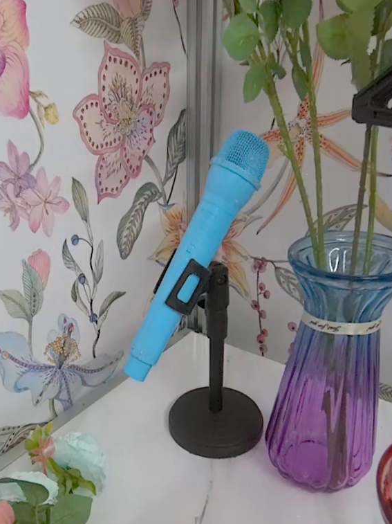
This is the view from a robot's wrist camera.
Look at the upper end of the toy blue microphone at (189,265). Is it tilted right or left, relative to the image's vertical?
right
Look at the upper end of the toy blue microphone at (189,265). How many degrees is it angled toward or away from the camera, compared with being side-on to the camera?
1° toward
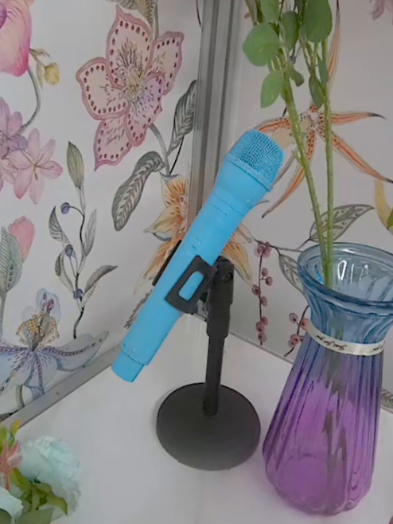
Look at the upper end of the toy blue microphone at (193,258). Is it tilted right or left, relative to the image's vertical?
right
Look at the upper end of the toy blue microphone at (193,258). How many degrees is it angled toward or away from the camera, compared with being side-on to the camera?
6° toward
